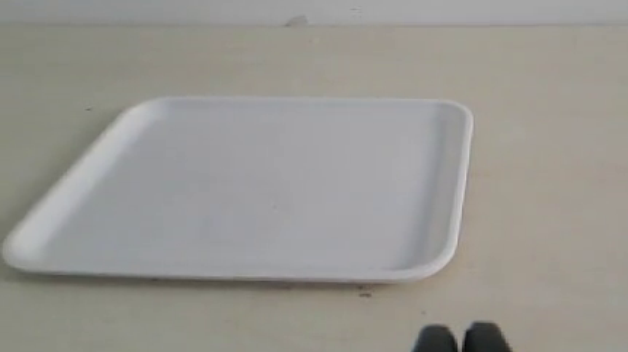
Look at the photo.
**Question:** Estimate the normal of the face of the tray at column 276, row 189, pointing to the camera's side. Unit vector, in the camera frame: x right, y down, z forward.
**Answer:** [-0.16, -0.81, -0.56]

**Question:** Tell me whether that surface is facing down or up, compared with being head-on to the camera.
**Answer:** Up

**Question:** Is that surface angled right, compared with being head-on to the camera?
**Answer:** No

